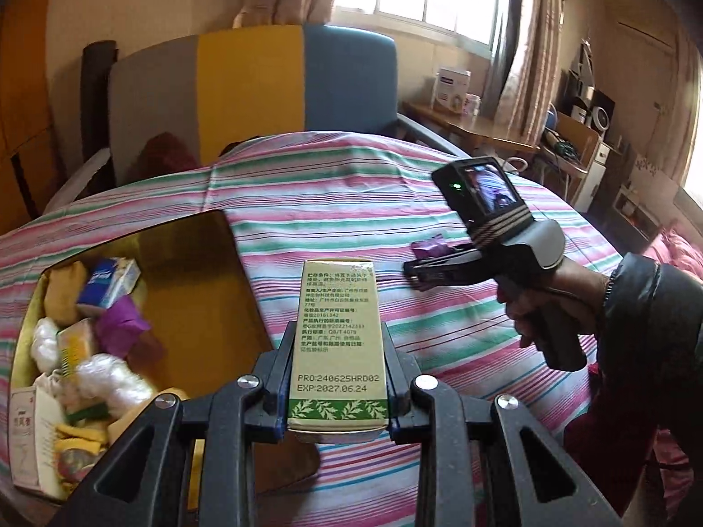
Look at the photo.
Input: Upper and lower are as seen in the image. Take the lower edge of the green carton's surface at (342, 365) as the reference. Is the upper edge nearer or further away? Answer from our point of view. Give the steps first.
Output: Normal (right, down, forward): [0.03, -0.67, -0.74]
Result: Further away
